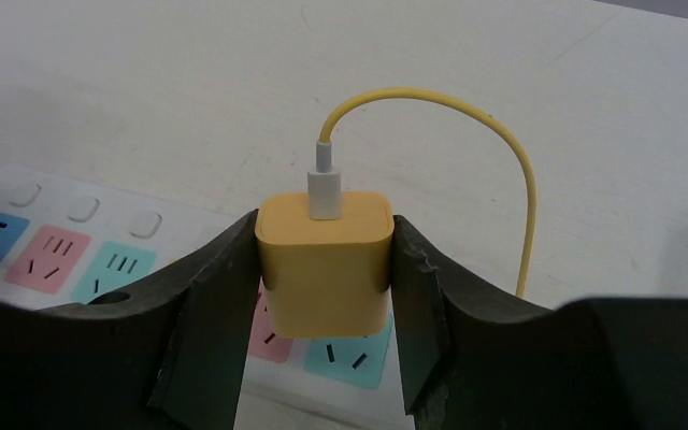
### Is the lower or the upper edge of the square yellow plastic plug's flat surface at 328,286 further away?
Lower

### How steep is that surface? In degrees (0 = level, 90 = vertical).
65 degrees

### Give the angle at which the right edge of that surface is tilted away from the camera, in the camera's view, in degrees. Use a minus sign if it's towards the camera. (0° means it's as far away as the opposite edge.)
-2

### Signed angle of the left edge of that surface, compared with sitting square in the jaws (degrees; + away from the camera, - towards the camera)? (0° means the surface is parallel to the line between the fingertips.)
-1

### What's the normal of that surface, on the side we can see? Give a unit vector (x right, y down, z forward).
(0.00, 0.59, -0.81)

